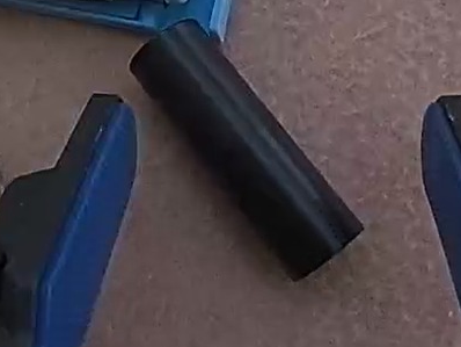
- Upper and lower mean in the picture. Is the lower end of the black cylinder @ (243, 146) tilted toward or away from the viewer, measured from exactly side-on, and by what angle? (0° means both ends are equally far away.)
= toward the viewer by 6°
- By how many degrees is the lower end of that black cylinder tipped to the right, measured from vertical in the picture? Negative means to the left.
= 38
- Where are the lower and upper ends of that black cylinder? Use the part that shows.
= (332, 258) and (157, 31)
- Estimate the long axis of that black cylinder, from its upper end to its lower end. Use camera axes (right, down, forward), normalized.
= x=0.60, y=0.80, z=-0.08
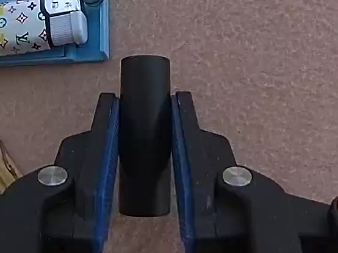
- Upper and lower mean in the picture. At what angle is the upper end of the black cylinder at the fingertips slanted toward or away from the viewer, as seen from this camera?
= toward the viewer by 2°
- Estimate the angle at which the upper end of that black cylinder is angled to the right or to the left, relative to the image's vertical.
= to the right by 1°
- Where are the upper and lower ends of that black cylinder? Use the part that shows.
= (146, 56) and (143, 216)
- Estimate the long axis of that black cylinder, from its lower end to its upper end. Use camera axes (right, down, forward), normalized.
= x=0.01, y=-1.00, z=-0.01
